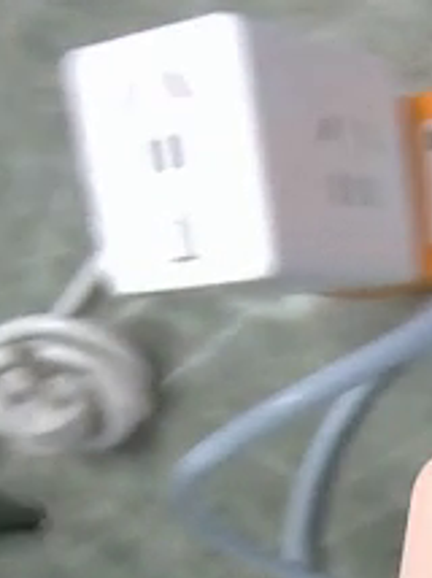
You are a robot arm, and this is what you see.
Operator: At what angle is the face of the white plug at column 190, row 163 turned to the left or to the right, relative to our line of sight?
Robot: 46° left
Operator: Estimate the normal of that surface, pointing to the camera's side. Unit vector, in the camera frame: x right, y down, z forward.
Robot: (-0.70, 0.01, -0.71)
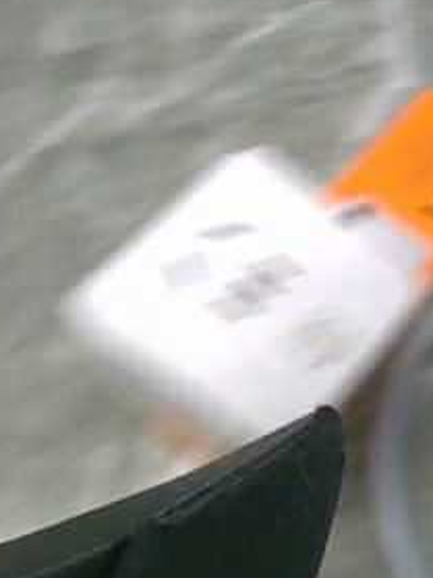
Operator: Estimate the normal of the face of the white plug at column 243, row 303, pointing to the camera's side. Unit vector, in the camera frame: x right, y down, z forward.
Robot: (0.00, -0.33, -0.94)
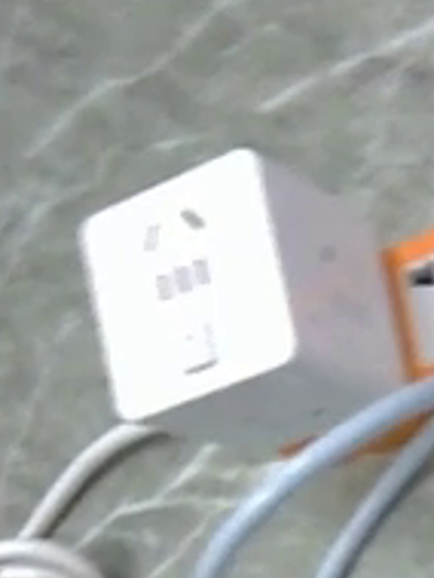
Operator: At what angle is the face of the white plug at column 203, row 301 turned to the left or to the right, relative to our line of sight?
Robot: 38° left
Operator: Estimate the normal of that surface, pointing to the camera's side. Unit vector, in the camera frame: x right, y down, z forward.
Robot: (-0.59, -0.26, -0.76)
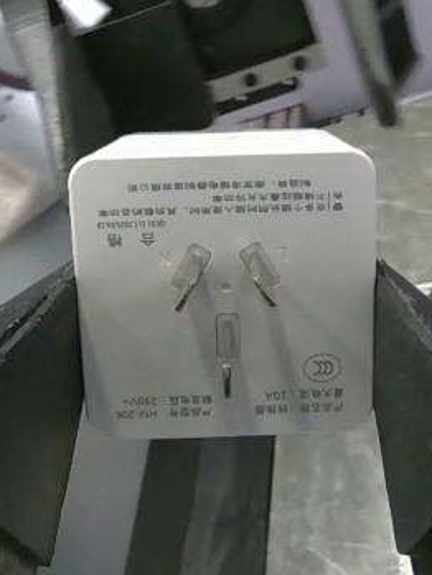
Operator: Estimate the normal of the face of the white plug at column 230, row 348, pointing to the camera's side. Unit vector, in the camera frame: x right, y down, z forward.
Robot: (-0.05, 0.29, -0.96)
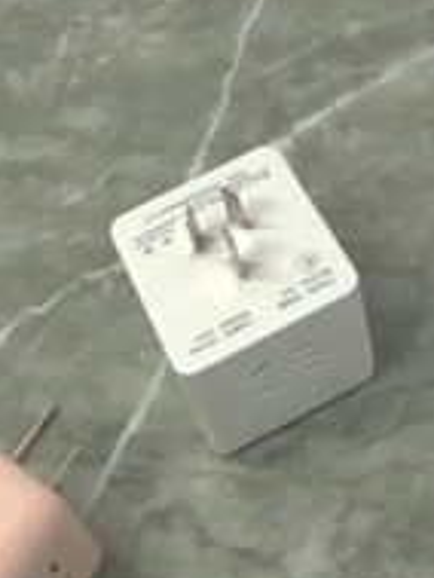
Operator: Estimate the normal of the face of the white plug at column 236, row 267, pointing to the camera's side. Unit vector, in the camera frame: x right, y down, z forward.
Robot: (-0.17, -0.48, -0.86)
